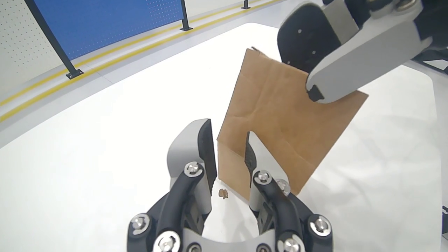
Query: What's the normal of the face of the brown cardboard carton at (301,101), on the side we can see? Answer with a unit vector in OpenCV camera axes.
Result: [-0.36, 0.28, -0.89]
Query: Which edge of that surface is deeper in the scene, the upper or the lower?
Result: the lower edge
